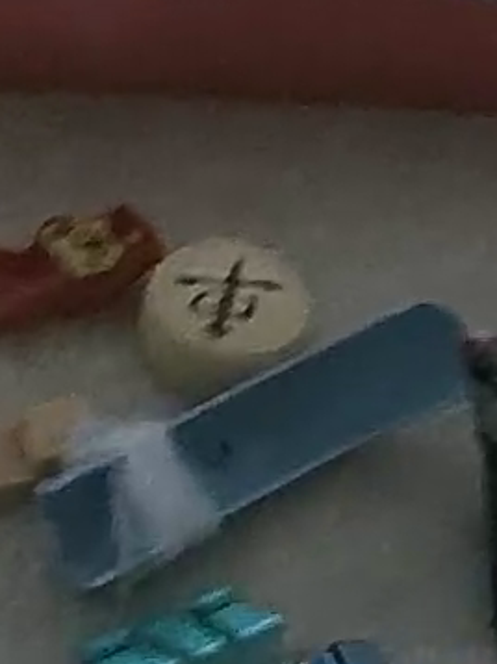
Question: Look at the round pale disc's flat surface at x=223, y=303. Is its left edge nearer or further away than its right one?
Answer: nearer

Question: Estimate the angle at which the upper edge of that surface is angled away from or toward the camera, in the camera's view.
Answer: away from the camera by 43°

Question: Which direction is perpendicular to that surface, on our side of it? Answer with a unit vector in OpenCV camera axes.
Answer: [0.15, -0.66, -0.74]

